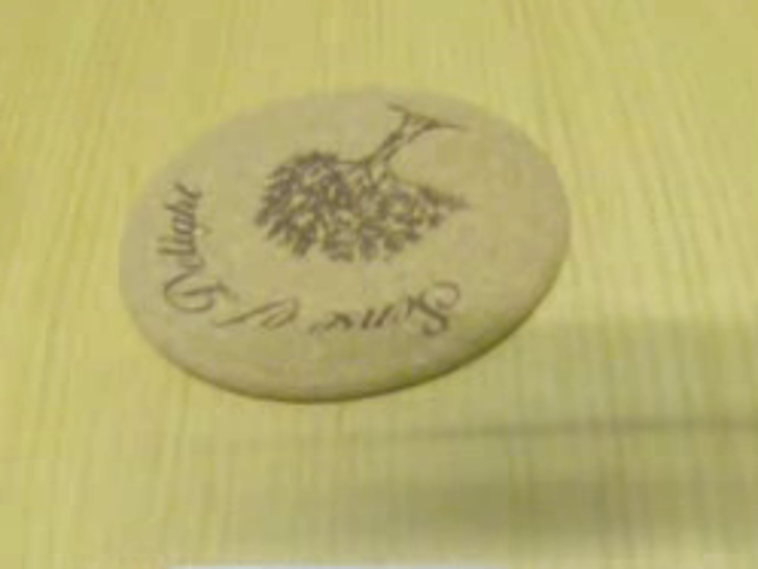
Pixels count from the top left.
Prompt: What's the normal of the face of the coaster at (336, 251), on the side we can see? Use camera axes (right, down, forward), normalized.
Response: x=-0.13, y=-0.64, z=-0.76

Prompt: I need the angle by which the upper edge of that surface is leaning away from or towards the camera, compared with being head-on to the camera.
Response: away from the camera by 43 deg

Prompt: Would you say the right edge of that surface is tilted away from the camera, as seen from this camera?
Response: no

